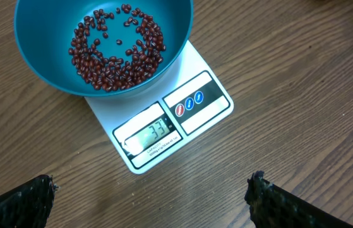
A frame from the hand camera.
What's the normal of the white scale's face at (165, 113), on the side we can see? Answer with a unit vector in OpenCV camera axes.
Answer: x=0.13, y=-0.12, z=-0.98
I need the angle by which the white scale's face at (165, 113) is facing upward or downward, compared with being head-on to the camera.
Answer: 7 degrees upward
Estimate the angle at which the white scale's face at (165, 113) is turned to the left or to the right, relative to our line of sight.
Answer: 4 degrees to the right
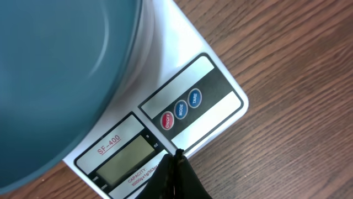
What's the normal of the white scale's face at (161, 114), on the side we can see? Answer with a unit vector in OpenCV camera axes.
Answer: x=0.04, y=0.17, z=-0.98
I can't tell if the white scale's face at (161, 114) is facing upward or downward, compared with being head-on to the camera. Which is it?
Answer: downward
